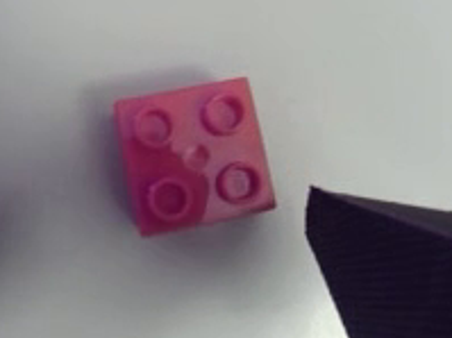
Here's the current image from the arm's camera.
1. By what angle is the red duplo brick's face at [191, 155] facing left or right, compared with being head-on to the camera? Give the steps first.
Normal (right, down, forward): x=0.20, y=-0.02, z=-0.98
Result: 8 degrees right.
